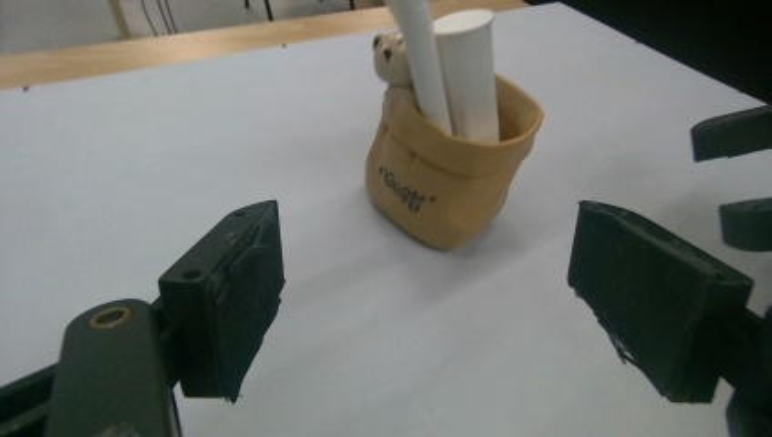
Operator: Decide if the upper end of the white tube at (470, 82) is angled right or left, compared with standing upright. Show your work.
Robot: Ends: upper (459, 12); lower (481, 146)
Axis, lower to upper (right, down, forward): (-0.28, -0.78, -0.56)
Up: (0.10, -0.67, -0.74)
Result: left
